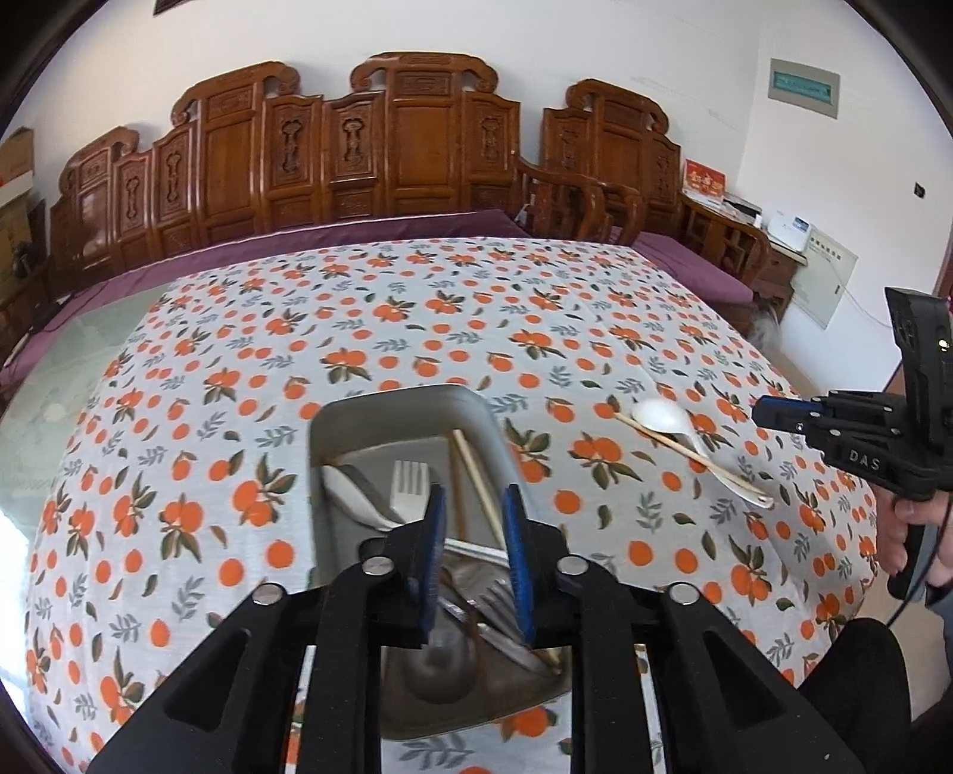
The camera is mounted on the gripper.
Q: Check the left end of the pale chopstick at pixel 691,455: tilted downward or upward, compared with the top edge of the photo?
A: up
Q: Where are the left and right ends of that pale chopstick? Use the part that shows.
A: 614,414 and 766,496
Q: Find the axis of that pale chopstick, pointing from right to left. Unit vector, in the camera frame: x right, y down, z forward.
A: (-0.79, -0.41, 0.45)
